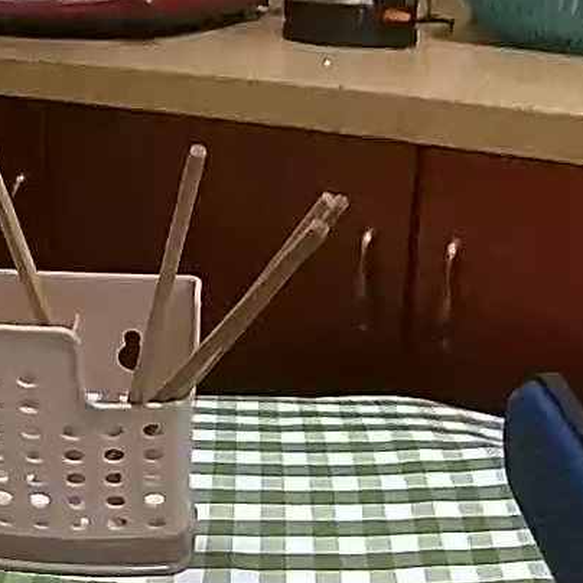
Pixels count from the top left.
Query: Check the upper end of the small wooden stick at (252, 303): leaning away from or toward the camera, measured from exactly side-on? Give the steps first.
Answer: Ends: upper (342, 195); lower (160, 409)
Axis, lower to upper (right, down, forward): (0.53, -0.61, -0.59)
Result: toward the camera
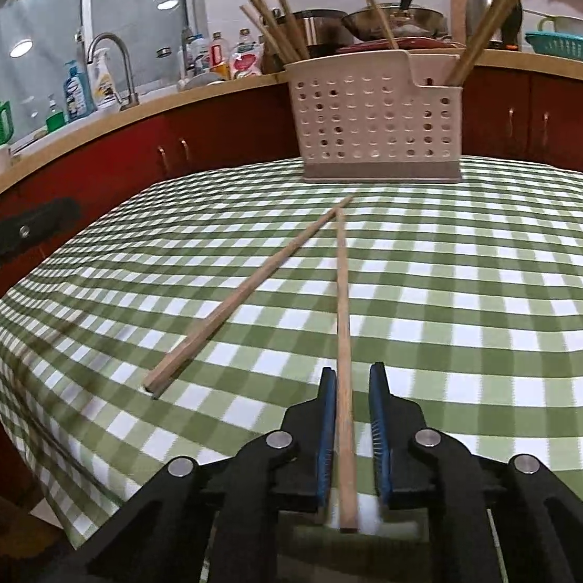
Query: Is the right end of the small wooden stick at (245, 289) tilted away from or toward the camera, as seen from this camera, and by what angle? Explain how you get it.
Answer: Ends: right (351, 195); left (147, 390)
Axis, left to right (right, down, forward): (0.52, -0.57, 0.63)
Result: away from the camera by 42°
